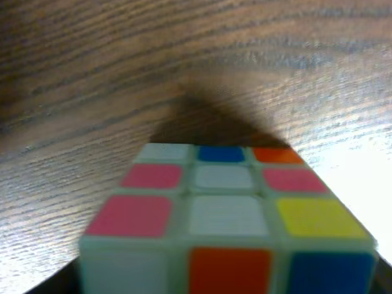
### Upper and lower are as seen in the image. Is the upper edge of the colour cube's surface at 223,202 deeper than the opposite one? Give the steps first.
Normal (right, down, forward): (0.00, -0.94, -0.34)
Result: yes

